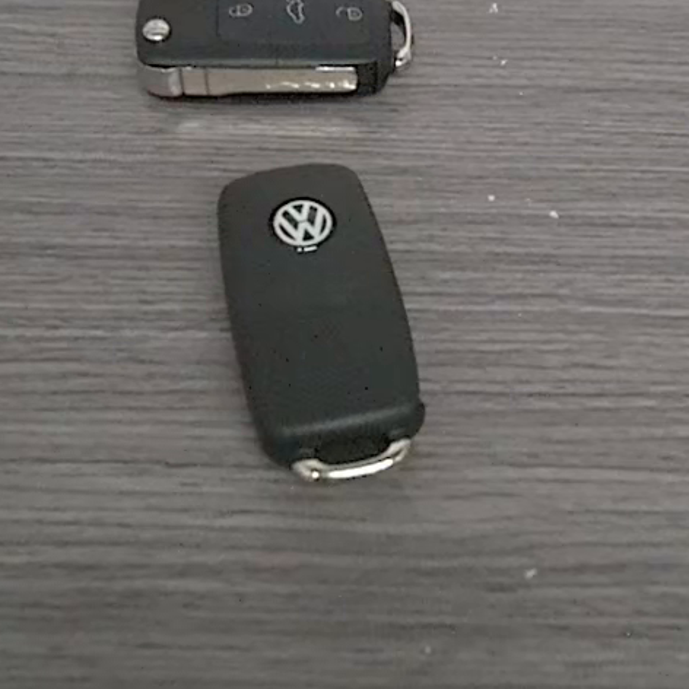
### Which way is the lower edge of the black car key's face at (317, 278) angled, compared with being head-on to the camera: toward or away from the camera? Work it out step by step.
Normal (right, down, forward): (0.02, -0.58, -0.81)
Result: Toward the camera

